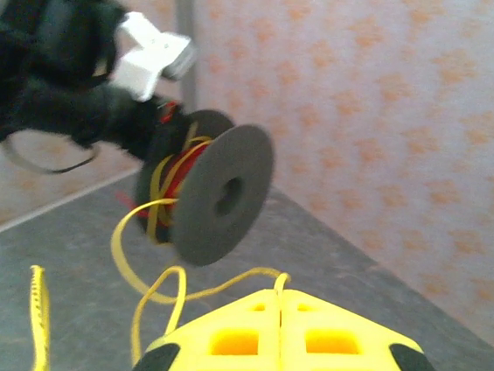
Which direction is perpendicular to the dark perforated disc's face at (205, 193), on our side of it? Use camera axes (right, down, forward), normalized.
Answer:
[0.76, 0.38, -0.52]
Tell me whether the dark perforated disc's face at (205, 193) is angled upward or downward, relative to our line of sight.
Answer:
downward
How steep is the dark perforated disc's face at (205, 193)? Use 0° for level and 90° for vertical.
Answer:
83 degrees
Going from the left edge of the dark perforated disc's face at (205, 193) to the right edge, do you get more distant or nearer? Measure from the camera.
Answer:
more distant
